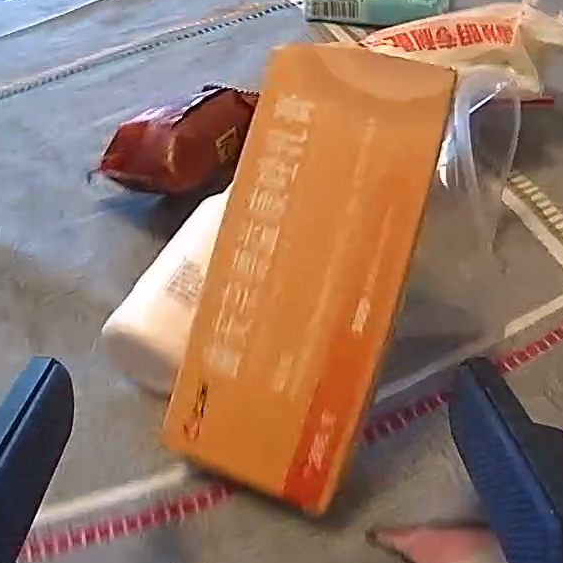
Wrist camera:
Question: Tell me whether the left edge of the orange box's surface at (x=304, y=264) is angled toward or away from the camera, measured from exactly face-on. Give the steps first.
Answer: Normal (right, down, forward): x=-0.45, y=0.00, z=-0.89
Result: away

